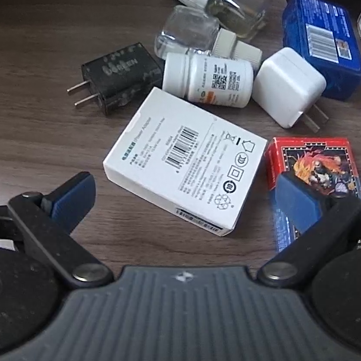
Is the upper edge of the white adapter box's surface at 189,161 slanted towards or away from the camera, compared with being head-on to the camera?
Away from the camera
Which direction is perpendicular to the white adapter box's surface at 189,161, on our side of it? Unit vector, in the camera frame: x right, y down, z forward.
[0.10, -0.33, -0.94]
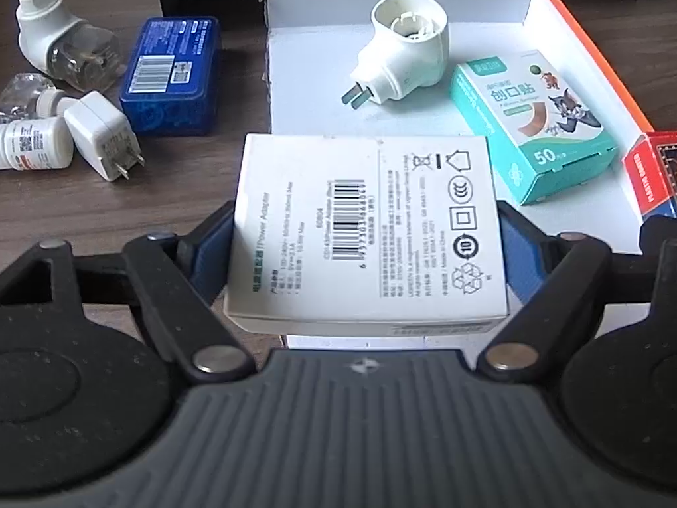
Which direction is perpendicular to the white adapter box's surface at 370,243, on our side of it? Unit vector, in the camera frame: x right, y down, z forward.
[-0.04, -0.31, -0.95]
